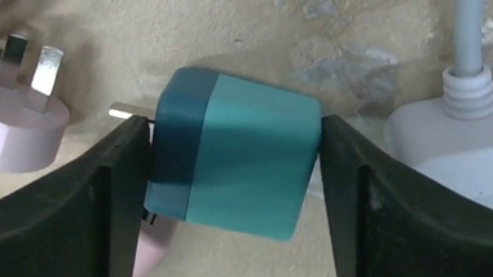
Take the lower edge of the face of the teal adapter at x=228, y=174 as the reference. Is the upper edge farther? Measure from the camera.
No.
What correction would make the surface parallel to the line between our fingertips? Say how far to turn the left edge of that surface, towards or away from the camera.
Turn it towards the camera by 4°.
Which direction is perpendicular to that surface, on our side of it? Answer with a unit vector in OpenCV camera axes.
x=-0.06, y=0.42, z=-0.91
